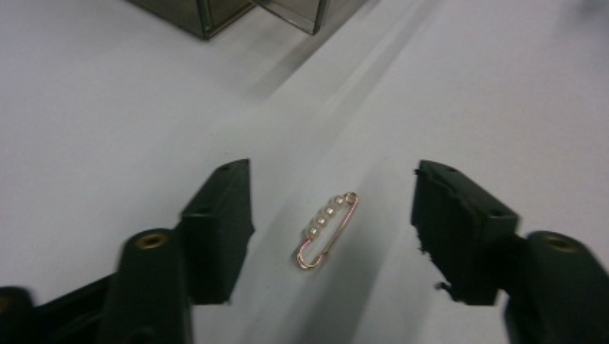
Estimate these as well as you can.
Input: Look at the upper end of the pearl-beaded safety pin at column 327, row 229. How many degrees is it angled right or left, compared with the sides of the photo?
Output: 33 degrees right
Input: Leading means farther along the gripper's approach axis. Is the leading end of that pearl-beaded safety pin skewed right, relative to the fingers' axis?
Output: yep
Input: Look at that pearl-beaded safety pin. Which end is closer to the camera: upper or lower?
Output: the lower end
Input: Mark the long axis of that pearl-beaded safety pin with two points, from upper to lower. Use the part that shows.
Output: column 352, row 191 and column 301, row 268
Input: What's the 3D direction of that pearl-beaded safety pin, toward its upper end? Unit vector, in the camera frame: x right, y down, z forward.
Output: x=0.55, y=-0.70, z=0.46
